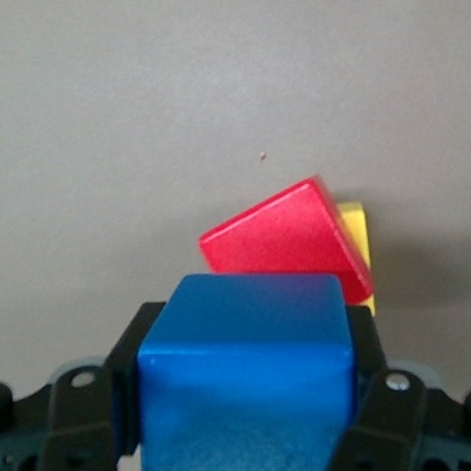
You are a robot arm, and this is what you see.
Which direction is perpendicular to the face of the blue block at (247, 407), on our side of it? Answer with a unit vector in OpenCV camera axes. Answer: (-0.12, 0.25, -0.96)
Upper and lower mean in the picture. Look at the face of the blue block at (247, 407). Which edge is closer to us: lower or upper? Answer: upper
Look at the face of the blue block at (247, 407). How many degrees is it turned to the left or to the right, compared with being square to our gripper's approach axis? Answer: left by 1 degree
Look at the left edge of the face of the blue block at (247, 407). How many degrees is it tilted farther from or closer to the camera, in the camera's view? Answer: farther by 6 degrees
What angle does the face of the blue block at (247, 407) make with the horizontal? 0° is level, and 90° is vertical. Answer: 8 degrees
